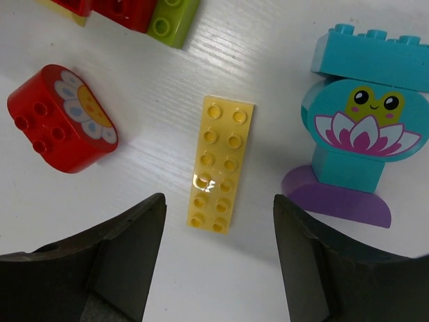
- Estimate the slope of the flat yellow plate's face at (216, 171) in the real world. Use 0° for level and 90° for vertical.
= 2 degrees.
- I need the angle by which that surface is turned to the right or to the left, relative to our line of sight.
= 8 degrees left.
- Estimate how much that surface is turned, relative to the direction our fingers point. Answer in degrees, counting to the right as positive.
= -6
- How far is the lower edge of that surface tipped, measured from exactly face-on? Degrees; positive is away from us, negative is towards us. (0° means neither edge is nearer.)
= 20
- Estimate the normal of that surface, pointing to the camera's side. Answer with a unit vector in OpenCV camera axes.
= (-0.15, 0.30, -0.94)
